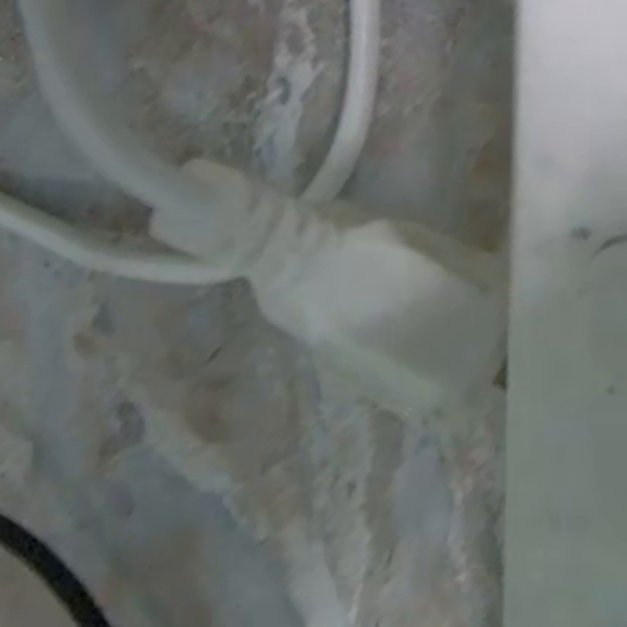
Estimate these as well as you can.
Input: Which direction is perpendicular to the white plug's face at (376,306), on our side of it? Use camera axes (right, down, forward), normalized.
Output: (-0.57, 0.32, -0.75)
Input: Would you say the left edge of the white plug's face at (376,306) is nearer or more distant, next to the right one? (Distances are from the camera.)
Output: more distant
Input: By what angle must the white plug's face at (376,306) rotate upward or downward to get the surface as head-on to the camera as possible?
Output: turn it 23° up
